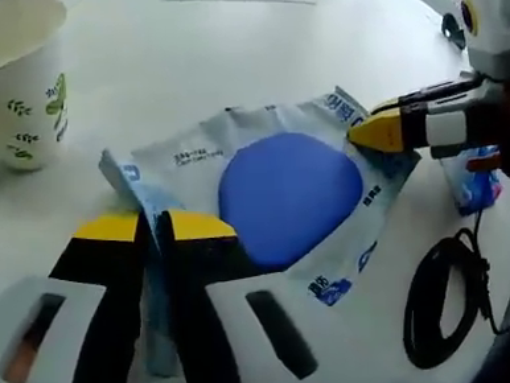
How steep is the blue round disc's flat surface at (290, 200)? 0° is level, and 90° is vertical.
4°
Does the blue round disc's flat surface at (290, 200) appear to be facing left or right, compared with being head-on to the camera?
Right
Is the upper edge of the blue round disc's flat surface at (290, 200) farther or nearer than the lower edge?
Farther
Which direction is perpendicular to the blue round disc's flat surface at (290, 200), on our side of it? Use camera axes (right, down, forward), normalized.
(0.40, -0.44, -0.81)
